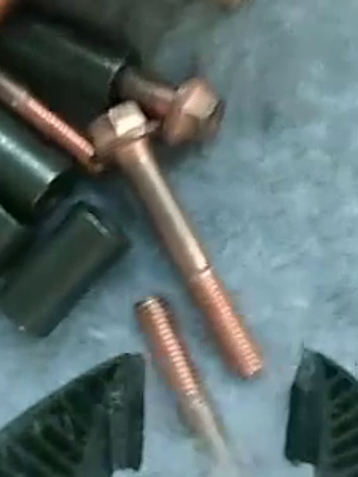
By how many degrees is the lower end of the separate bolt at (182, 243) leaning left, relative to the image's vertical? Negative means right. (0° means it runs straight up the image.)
-29
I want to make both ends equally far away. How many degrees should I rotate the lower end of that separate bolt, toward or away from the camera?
Turn it away from the camera by 1°
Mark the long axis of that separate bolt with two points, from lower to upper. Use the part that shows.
(256, 374) and (108, 111)
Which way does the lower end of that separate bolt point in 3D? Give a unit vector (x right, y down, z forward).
(0.49, 0.87, -0.02)
